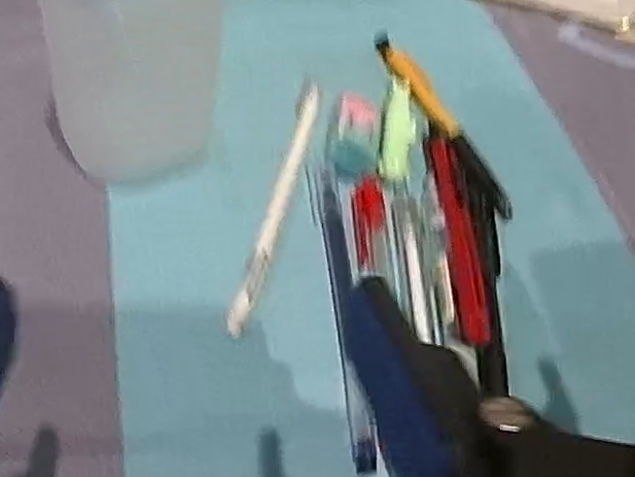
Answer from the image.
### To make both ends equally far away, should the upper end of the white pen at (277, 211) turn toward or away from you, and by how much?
Turn it toward me by 39°.

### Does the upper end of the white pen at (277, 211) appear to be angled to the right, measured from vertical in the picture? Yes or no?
Yes.

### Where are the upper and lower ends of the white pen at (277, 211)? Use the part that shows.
(318, 85) and (232, 335)

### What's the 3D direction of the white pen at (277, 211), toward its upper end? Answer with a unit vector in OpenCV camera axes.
(0.22, -0.78, 0.58)

